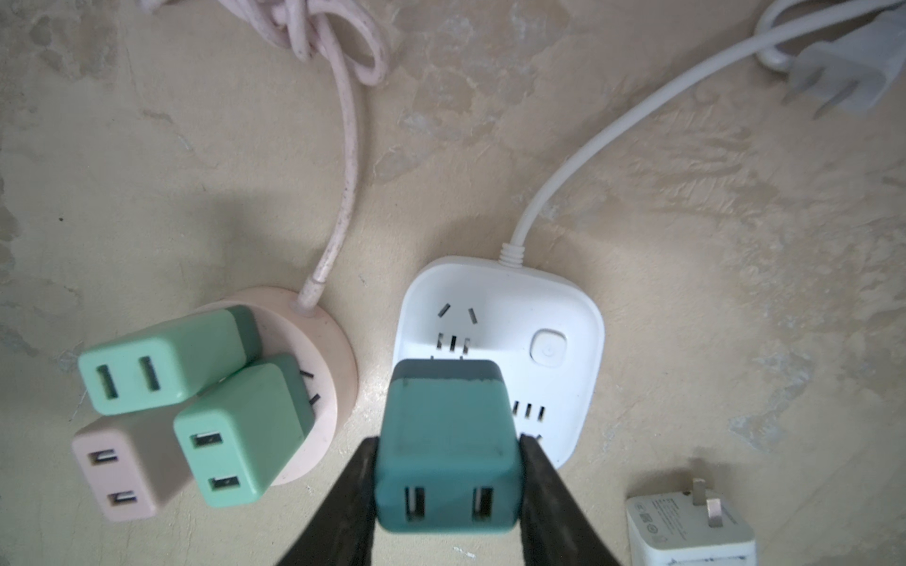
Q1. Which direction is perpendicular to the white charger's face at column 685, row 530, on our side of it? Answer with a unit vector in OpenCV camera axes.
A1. [-0.21, -0.95, -0.24]

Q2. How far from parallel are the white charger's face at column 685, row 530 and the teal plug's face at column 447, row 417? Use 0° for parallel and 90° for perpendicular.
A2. 18 deg.

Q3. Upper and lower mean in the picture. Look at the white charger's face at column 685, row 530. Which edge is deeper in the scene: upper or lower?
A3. The upper edge.

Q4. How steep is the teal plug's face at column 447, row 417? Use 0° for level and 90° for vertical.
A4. 75 deg.

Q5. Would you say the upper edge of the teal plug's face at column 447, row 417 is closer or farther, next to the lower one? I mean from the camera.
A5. Farther.

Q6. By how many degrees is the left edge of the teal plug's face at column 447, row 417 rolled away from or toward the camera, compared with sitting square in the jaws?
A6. Away from the camera by 1 deg.

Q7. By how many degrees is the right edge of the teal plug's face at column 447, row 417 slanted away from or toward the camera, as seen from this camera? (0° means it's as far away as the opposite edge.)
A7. Toward the camera by 2 deg.

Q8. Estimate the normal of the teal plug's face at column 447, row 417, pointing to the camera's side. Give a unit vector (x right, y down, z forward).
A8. [-0.02, -0.89, -0.46]

